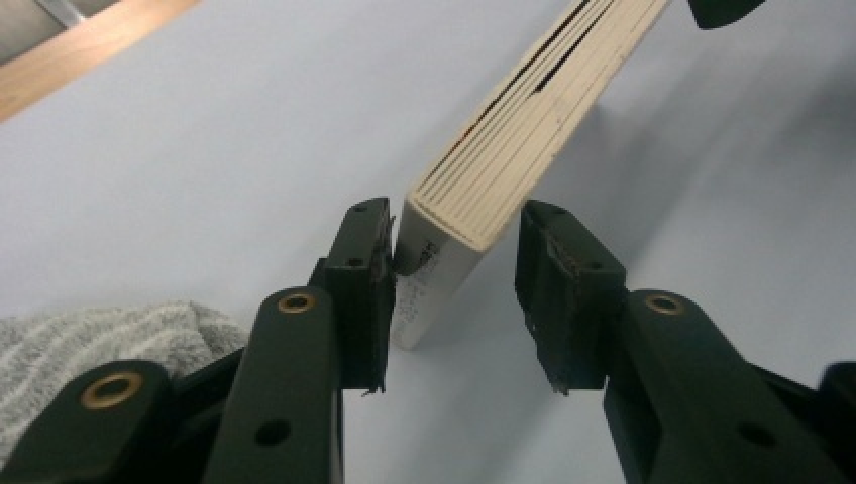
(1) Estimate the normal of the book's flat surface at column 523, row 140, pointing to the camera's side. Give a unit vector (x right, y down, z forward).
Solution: (0.21, -0.31, -0.93)
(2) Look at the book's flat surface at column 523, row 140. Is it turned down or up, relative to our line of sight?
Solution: up
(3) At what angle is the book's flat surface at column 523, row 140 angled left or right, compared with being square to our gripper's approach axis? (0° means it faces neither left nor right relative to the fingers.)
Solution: right by 15 degrees
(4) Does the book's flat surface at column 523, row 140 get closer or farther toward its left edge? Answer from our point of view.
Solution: closer
